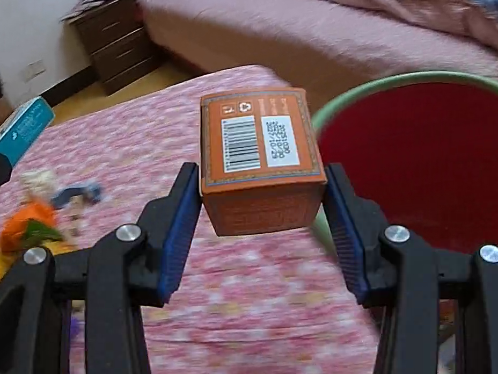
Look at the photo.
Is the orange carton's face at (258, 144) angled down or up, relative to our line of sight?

up

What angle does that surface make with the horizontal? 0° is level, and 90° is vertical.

19 deg

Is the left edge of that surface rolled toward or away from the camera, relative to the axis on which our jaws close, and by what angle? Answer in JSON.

{"direction": "away", "degrees": 4}

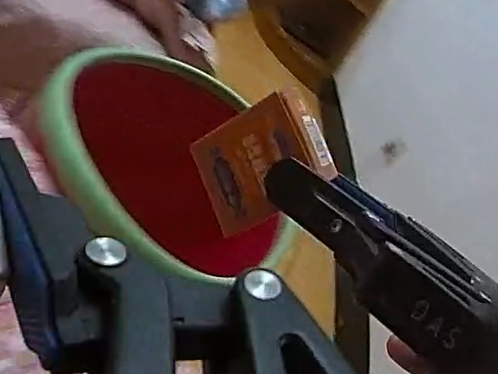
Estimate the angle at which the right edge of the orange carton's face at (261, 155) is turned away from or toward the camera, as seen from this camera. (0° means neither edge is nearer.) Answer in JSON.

{"direction": "toward", "degrees": 23}

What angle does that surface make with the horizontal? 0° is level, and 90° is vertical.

88 deg

